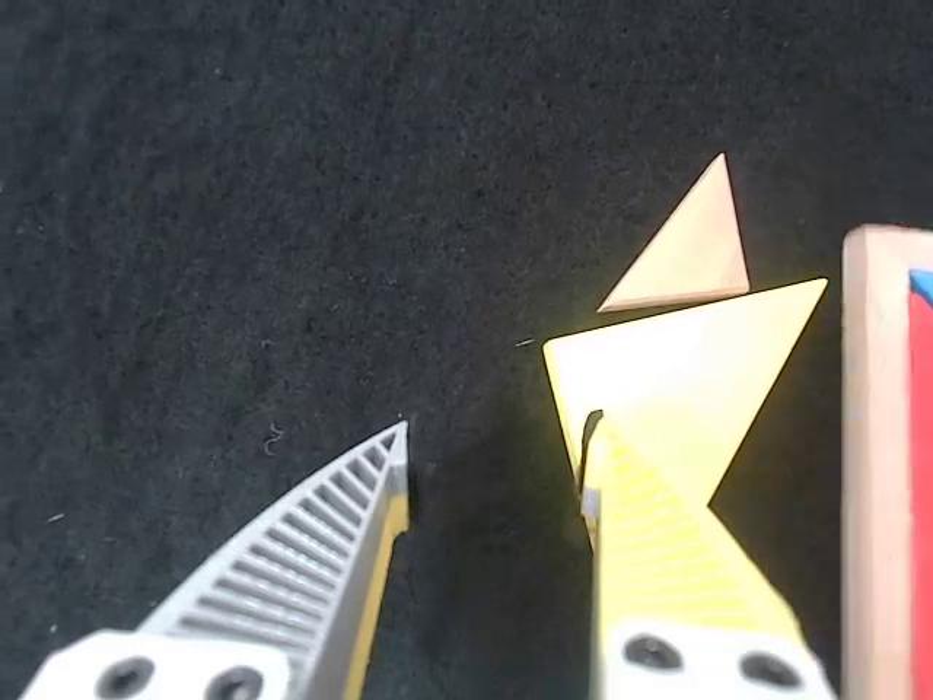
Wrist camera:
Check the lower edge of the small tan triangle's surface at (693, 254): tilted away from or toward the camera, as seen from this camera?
toward the camera

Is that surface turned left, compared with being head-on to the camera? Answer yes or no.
no

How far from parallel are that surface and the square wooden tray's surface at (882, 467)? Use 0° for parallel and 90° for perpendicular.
6°

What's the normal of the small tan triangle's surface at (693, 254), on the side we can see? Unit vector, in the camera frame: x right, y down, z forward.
[0.08, -0.14, -0.99]

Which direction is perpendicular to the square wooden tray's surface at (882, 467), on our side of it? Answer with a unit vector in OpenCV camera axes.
[-0.03, -0.15, -0.99]

